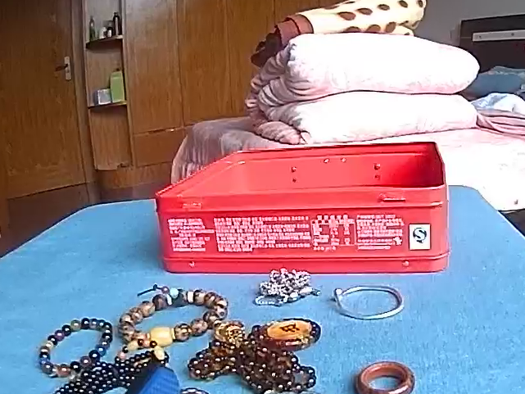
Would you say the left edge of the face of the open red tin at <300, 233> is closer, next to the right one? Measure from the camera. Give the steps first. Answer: Normal (right, down, forward): [-0.29, 0.22, -0.93]
Result: no
